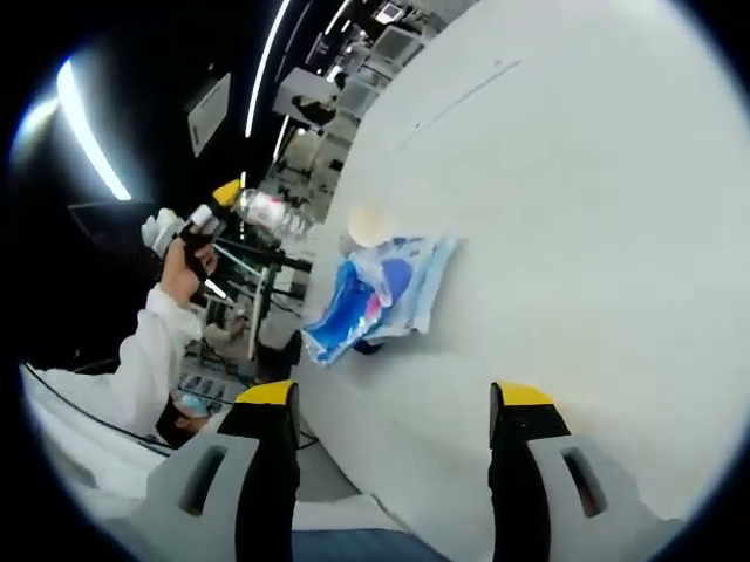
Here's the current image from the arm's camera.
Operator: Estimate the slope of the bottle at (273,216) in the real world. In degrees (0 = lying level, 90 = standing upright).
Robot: 84 deg
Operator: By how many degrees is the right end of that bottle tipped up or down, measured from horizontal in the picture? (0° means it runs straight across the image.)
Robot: down by 26 deg
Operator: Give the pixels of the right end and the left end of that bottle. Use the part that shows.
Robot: (308,234) and (238,199)
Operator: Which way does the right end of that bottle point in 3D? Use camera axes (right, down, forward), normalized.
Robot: x=0.81, y=0.37, z=0.46
